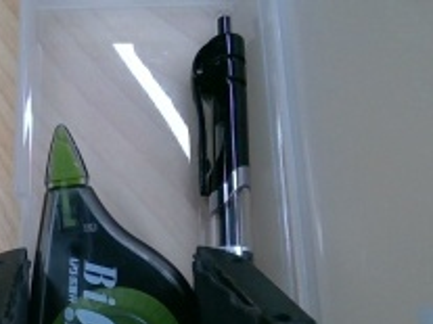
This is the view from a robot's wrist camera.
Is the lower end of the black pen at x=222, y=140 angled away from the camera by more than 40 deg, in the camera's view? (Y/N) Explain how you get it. Ends: lower x=228, y=252; upper x=216, y=17
Axis, upper to lower (right, down, forward): (0.07, 0.95, -0.31)
Result: N
